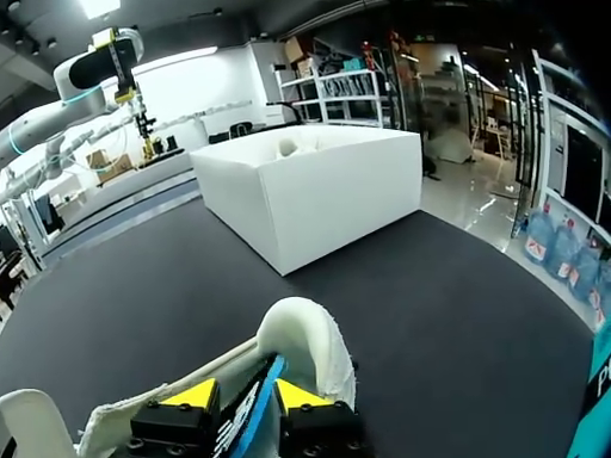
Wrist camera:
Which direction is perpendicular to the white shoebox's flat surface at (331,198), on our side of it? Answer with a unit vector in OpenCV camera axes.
(0.57, 0.38, -0.73)
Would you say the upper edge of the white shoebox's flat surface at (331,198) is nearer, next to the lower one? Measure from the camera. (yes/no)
Yes.
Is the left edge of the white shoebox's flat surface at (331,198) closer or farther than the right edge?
Closer.
